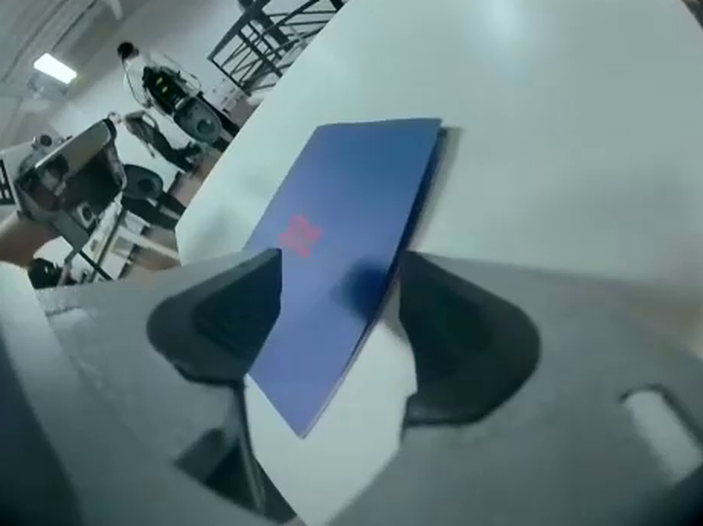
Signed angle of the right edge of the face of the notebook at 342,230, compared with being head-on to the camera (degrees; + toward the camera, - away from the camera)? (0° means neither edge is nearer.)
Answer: 37
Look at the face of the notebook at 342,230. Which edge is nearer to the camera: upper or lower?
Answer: the lower edge
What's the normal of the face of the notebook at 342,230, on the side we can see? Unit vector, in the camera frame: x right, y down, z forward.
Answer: x=-0.55, y=-0.20, z=-0.81
